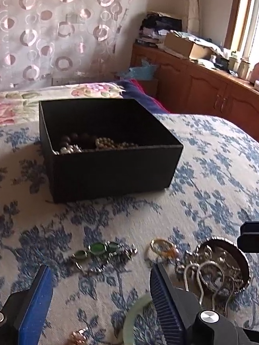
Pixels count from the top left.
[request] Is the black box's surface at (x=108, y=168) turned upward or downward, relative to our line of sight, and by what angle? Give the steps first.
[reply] Normal (right, down, forward): [0.37, 0.60, -0.71]
Result: 38 degrees down
